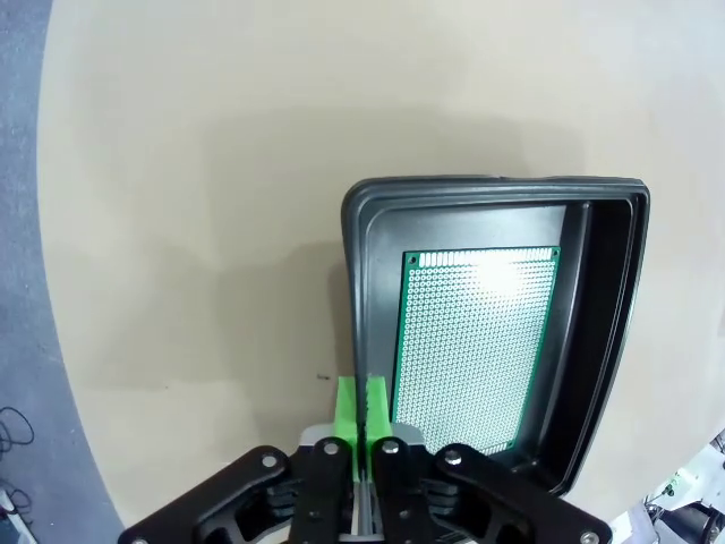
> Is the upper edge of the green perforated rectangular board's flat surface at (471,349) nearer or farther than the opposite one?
Nearer.
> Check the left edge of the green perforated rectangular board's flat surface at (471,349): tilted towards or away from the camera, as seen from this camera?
Towards the camera.
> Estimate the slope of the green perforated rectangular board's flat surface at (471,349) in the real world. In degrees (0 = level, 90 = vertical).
5°.
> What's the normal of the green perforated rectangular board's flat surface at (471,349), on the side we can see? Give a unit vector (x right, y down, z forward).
[0.27, 0.30, -0.91]
